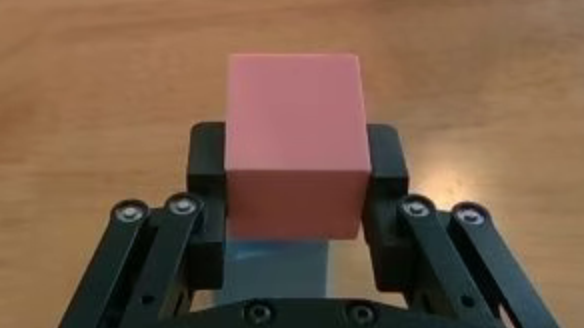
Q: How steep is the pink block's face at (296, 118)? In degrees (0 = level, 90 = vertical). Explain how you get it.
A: Normal (right, down, forward): (0.04, -0.53, -0.85)
Up: (0.01, -0.55, -0.83)
Result: 2 degrees
